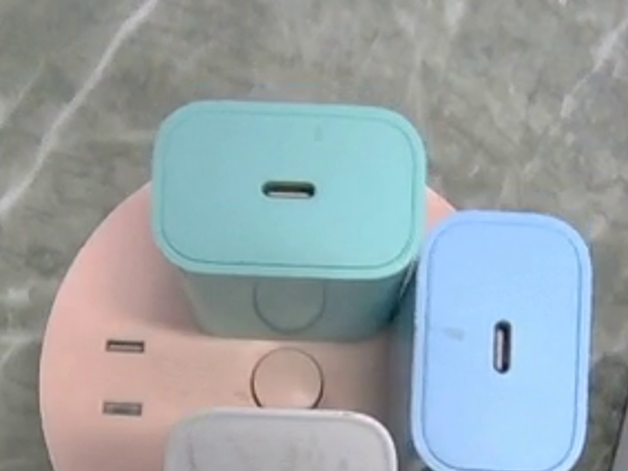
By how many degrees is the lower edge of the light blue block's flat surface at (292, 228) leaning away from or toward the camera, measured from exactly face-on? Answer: Toward the camera by 18°
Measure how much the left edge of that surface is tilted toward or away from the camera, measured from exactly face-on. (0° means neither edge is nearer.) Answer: Away from the camera by 4°
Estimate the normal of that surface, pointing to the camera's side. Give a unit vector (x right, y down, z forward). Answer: (-0.04, -0.30, -0.95)
